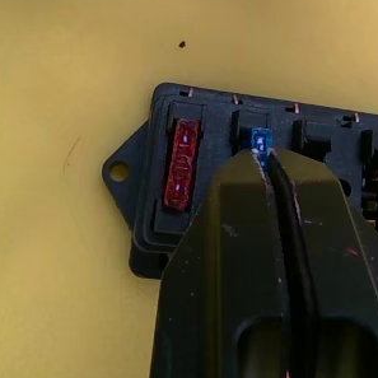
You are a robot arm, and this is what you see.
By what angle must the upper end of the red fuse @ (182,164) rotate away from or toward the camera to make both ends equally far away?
turn it 11 degrees toward the camera
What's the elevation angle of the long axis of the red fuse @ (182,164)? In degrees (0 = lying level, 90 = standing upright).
5 degrees
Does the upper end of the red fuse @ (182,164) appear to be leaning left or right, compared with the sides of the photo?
right
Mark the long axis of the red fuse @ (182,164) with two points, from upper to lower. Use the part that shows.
(189,119) and (175,210)
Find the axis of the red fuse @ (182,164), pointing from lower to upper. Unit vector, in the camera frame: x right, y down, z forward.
(0.14, -0.98, 0.14)
